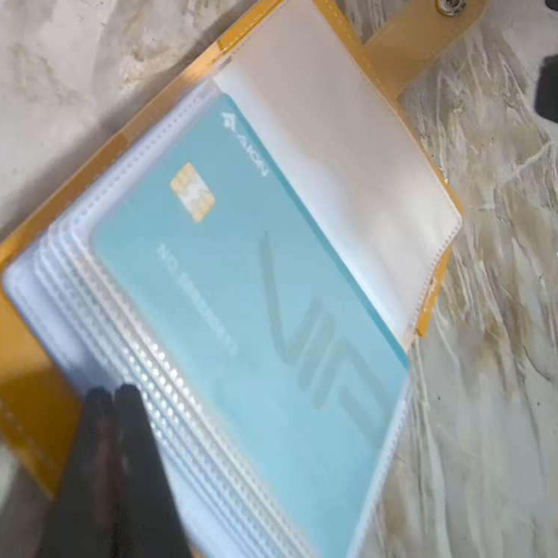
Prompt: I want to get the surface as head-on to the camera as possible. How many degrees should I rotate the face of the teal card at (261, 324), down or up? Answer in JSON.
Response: {"turn": "down", "degrees": 3}

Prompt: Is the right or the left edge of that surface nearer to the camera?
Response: Left.

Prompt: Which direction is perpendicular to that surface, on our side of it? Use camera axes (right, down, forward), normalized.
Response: x=0.74, y=-0.09, z=-0.66

